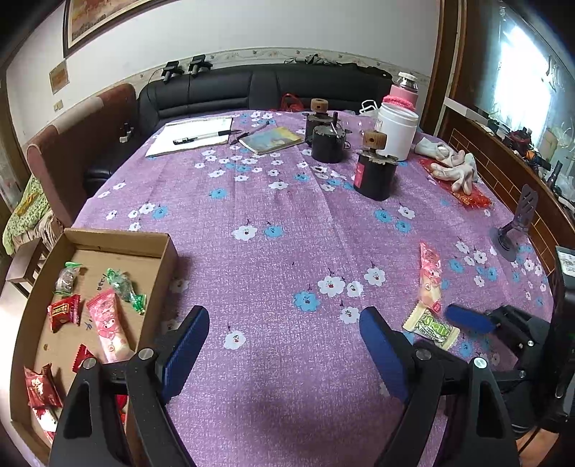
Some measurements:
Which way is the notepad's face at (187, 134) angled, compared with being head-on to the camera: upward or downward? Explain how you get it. Normal (right, down, forward): [0.09, -0.64, -0.76]
Result: Up
